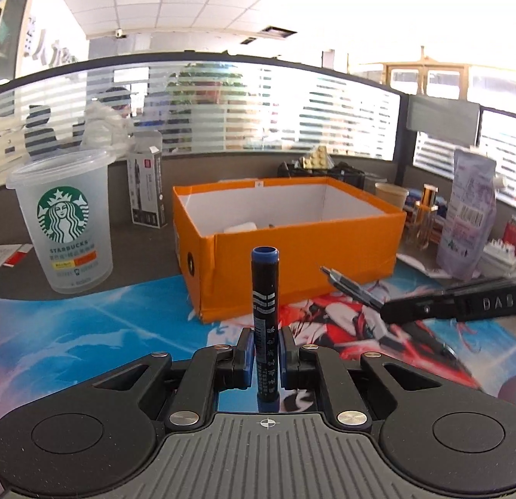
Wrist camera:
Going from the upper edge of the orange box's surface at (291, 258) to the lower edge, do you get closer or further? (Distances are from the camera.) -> further
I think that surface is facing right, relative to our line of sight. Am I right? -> yep
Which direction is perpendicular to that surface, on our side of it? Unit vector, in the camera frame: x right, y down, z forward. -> x=0.35, y=0.40, z=-0.85
